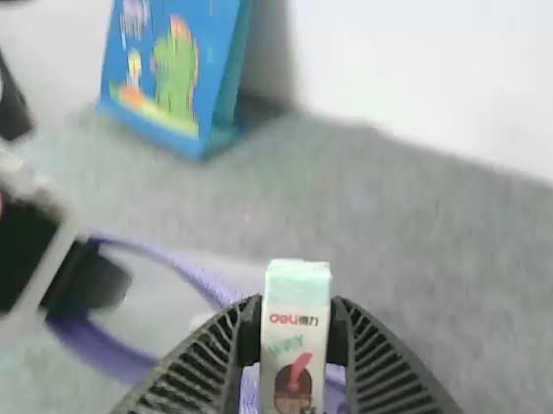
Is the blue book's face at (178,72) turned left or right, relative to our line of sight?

left

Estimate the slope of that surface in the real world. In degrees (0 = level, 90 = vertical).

59°

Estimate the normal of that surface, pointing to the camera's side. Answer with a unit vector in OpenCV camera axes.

(-0.58, 0.09, -0.81)

